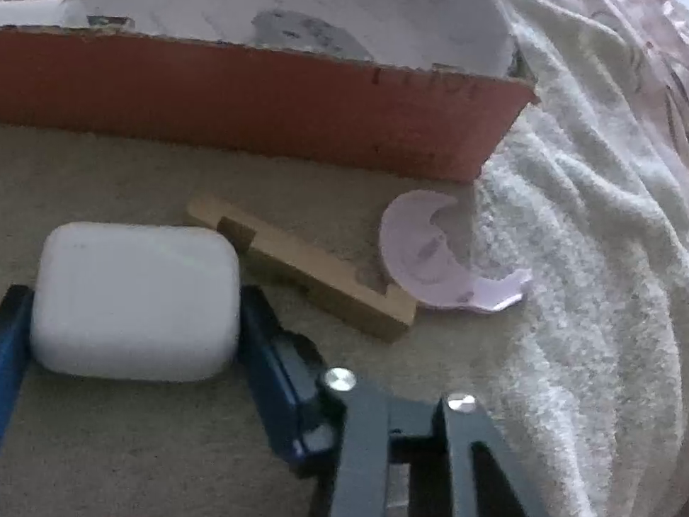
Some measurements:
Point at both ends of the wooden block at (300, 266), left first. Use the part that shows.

(191, 199) and (407, 334)

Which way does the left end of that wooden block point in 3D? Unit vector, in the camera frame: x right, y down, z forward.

x=-0.85, y=-0.51, z=-0.10

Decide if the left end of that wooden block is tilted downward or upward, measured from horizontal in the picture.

Up.

